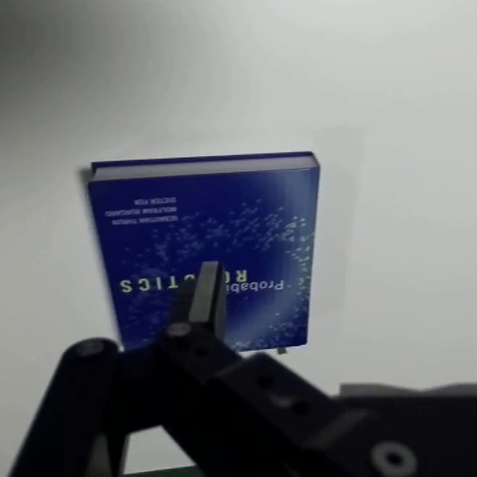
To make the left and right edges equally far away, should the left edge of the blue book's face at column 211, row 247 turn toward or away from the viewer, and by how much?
turn it away from the viewer by 5 degrees

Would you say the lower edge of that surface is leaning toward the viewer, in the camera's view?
no

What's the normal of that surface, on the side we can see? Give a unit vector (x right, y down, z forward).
(0.11, 0.57, -0.81)

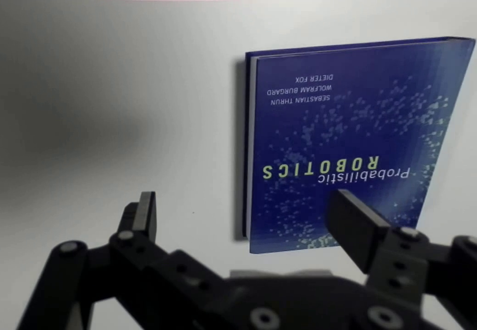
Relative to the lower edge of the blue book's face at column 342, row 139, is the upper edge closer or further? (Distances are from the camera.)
closer

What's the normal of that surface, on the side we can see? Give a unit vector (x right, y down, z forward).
(0.22, 0.44, -0.87)

